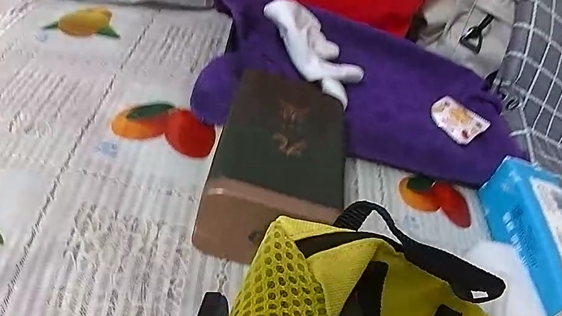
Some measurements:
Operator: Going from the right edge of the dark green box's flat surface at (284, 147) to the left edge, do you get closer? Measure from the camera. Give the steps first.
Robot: Normal (right, down, forward): [0.28, -0.67, -0.69]
Result: Yes.
